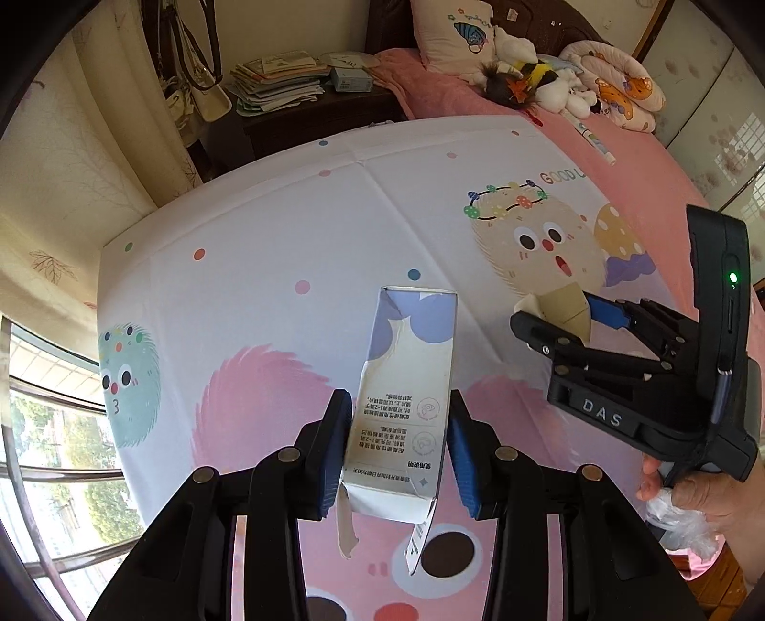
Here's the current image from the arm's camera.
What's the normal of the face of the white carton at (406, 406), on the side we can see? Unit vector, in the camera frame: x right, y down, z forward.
x=-0.11, y=-0.53, z=-0.84
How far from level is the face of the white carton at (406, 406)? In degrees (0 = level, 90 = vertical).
14 degrees
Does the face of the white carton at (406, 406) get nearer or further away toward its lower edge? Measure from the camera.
nearer
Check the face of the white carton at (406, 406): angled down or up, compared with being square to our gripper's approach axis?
up
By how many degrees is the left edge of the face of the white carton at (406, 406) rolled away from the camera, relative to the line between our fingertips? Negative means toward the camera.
5
